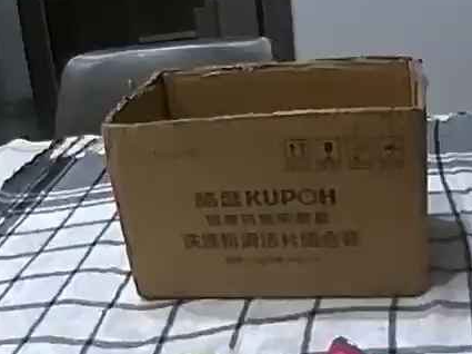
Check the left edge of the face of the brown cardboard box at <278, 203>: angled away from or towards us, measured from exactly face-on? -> Away
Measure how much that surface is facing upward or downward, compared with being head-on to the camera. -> Down by 28°
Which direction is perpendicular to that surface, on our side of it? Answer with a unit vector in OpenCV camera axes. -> (-0.21, 0.42, -0.88)
